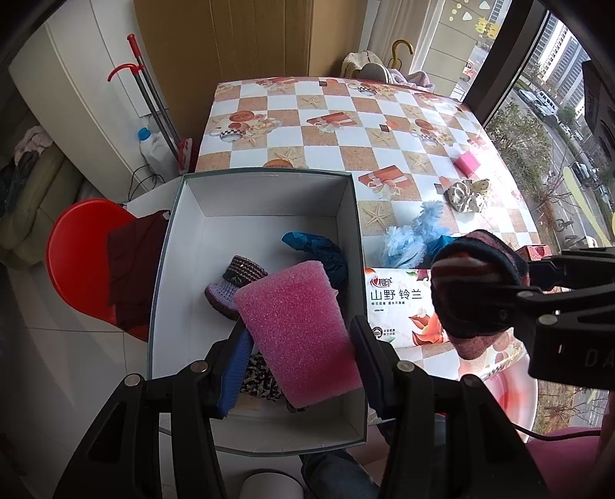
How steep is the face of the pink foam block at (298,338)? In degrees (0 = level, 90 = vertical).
19 degrees

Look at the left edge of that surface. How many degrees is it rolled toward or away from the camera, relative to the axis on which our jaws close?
Toward the camera by 1 degree

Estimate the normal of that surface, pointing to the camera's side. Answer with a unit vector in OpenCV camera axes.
(0.06, -0.04, -1.00)

